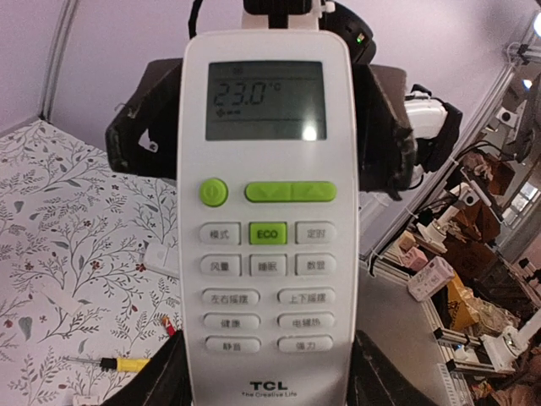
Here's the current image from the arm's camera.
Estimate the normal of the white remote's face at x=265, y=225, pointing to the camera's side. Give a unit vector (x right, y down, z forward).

(0.03, -0.01, -1.00)

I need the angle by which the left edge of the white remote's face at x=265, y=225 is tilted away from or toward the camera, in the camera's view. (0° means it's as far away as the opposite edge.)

Toward by 1°

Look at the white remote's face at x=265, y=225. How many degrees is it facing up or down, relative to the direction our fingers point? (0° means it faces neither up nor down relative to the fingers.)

Up by 27°

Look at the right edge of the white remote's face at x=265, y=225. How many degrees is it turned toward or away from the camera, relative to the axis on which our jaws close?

Away by 2°

